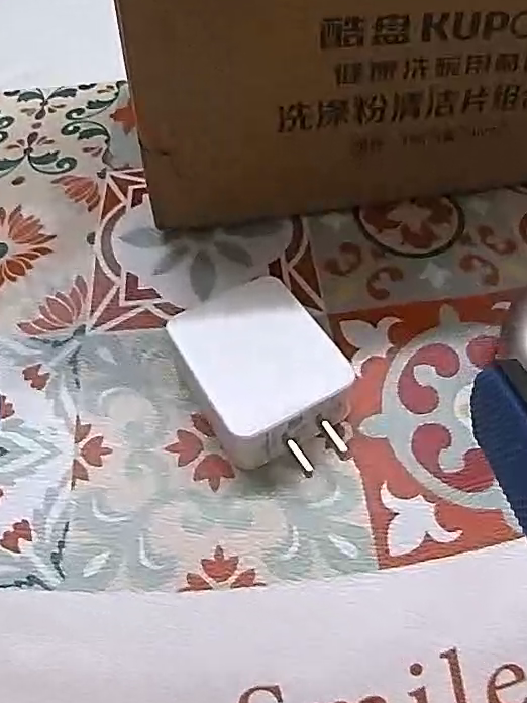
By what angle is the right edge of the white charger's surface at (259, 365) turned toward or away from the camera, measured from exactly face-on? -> Toward by 1 degree.
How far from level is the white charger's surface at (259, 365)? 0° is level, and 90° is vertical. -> 1 degree.
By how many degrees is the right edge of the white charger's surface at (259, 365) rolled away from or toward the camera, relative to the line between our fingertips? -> Toward by 3 degrees.
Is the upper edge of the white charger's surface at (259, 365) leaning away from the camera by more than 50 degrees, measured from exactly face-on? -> No.
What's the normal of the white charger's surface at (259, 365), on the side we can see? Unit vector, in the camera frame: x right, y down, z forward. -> [-0.01, -0.58, -0.81]
